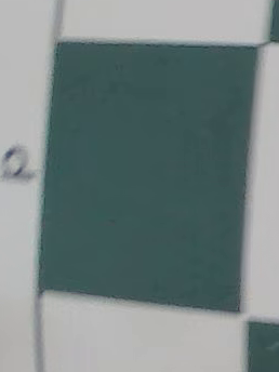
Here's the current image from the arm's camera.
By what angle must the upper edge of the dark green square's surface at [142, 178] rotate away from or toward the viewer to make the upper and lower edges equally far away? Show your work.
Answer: Normal (right, down, forward): x=-0.43, y=0.02, z=-0.90
Result: Turn it away from the viewer by 1°
